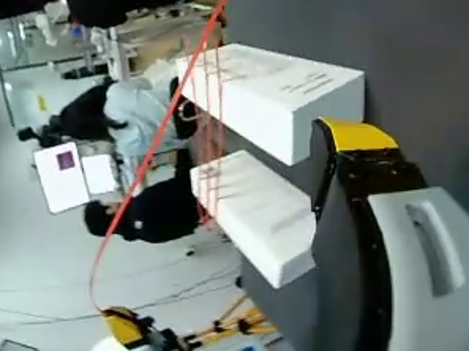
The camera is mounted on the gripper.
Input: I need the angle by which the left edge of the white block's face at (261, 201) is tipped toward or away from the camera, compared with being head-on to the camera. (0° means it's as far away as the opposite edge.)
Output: Away by 1 deg
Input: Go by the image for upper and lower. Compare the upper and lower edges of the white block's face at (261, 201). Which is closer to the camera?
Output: Lower
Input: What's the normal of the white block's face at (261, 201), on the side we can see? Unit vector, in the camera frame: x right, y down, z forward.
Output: [-0.06, -0.80, -0.59]
